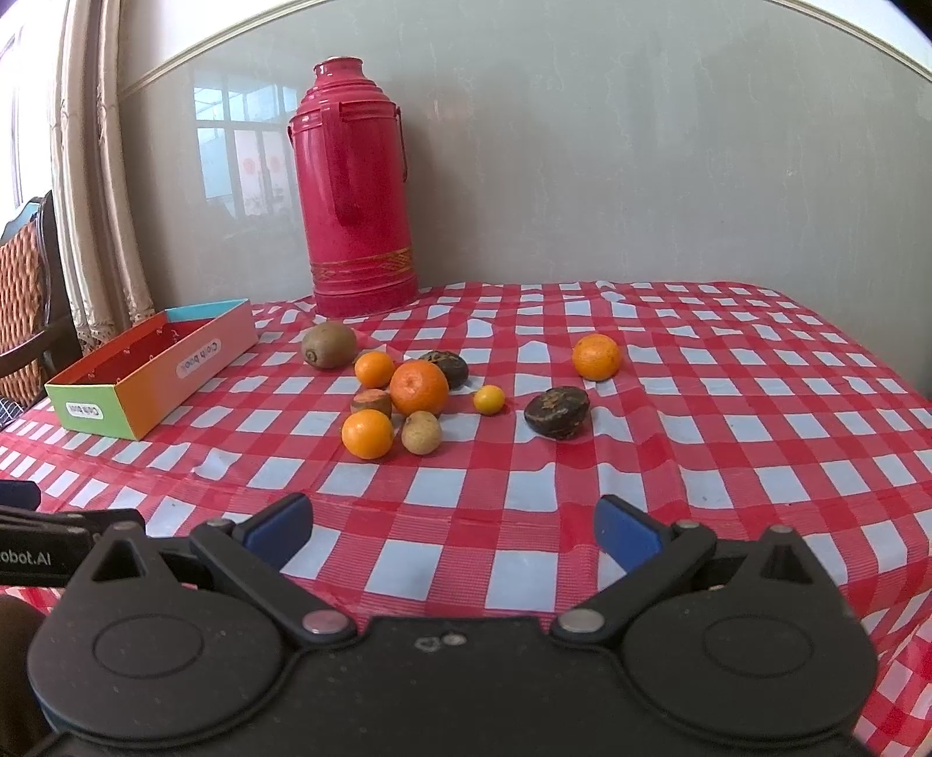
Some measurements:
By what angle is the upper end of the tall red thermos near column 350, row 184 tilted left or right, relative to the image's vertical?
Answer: left by 8°
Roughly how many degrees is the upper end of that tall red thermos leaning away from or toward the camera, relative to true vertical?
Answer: toward by 1°
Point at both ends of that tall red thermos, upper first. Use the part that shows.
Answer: column 335, row 57 and column 371, row 313
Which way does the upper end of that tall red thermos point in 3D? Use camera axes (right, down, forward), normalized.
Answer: [-0.09, -0.88, -0.46]
